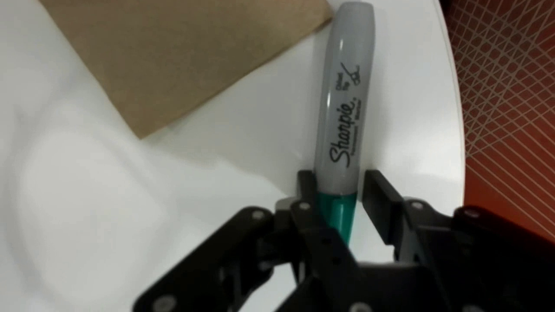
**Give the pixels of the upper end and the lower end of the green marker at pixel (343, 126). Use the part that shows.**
(355, 2) and (332, 240)

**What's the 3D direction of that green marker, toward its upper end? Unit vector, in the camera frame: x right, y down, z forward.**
x=0.03, y=-0.96, z=-0.29

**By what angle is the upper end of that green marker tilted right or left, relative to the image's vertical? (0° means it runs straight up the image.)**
5° right

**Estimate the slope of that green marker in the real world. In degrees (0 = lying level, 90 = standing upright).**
5°

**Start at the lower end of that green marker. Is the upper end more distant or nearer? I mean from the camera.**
nearer

